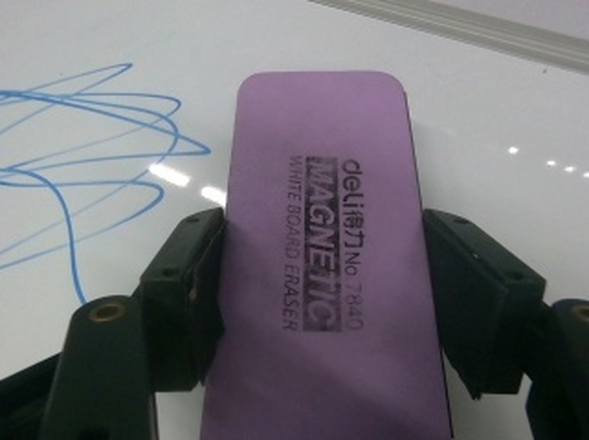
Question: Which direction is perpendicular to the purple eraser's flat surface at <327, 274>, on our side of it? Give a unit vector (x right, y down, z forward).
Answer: (-0.08, -0.38, -0.92)

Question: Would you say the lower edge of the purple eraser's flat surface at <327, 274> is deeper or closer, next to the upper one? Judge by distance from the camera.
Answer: closer

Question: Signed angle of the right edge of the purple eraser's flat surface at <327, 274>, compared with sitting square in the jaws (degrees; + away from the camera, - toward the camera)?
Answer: -6

